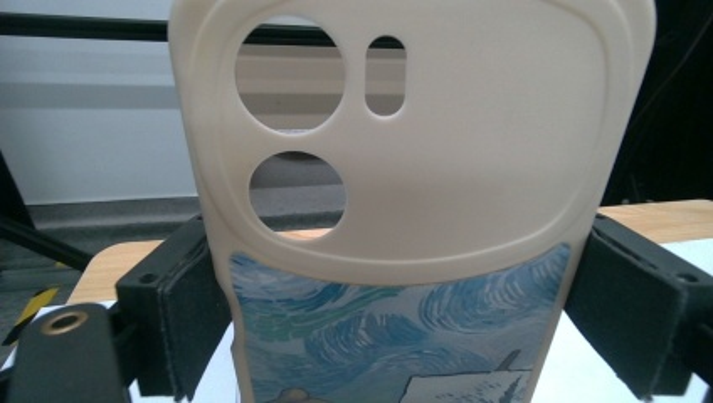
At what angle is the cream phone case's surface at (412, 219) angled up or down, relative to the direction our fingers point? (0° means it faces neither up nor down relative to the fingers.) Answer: down by 3°
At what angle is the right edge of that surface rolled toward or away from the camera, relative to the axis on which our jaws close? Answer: away by 3°
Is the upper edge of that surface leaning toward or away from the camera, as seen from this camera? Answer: toward
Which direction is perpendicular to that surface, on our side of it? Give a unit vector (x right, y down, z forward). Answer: (0.05, 0.35, -0.94)
